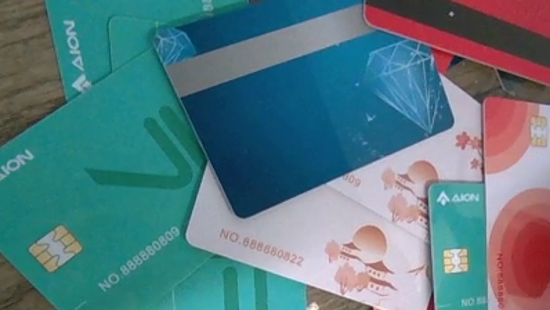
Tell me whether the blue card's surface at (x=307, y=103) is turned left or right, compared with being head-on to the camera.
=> right
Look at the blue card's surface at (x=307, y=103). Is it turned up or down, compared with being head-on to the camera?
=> up
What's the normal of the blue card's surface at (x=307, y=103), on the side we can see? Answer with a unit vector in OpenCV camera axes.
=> (0.28, -0.21, -0.94)
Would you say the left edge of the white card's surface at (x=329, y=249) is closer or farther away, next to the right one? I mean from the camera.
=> closer
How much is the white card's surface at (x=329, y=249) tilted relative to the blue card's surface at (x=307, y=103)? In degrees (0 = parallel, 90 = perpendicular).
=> 3 degrees
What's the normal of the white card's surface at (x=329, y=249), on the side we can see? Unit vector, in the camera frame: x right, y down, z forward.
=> (0.28, -0.16, -0.95)
